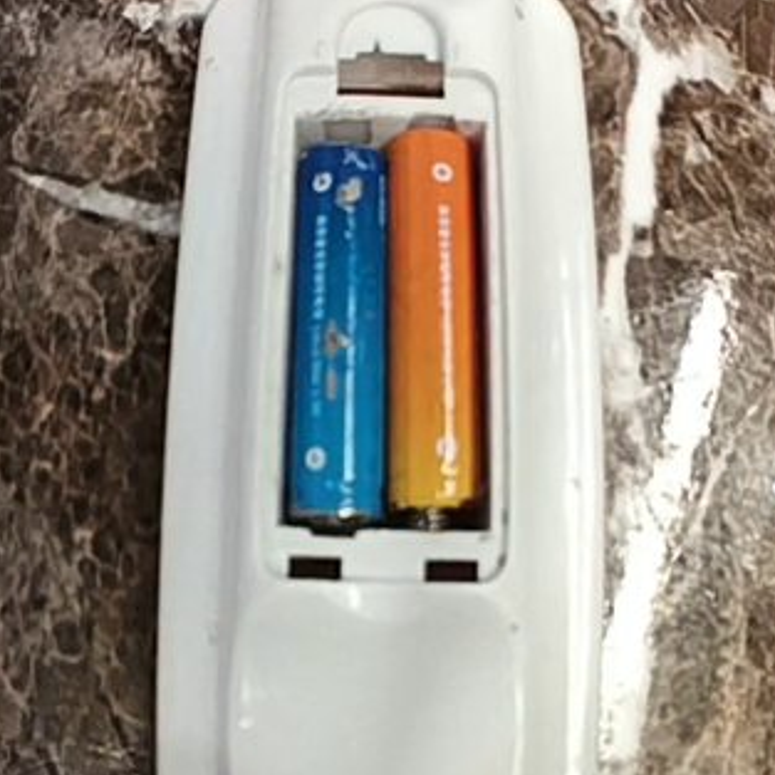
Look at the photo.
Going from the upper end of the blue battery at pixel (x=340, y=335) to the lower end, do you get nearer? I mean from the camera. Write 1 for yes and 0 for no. 1
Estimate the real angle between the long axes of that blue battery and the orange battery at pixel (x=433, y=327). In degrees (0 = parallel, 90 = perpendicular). 3 deg
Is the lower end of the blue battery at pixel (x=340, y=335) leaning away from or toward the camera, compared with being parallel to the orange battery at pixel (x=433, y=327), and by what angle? Toward the camera by 1 deg
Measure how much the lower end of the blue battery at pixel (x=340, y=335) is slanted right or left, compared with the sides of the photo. Left by 2 deg
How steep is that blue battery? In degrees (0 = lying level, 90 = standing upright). 1 deg
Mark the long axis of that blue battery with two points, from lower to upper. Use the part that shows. (x=334, y=526) and (x=347, y=145)
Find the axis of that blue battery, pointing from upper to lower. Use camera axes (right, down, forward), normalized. [-0.02, 0.98, -0.21]
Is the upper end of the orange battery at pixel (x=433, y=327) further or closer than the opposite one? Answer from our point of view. Further
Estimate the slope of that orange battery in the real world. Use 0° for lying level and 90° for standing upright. 0 deg
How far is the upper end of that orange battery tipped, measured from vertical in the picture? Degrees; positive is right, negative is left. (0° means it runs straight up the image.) -2
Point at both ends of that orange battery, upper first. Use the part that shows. (x=424, y=129) and (x=438, y=526)
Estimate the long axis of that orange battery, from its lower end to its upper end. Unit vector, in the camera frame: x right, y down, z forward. [-0.02, -0.98, 0.19]
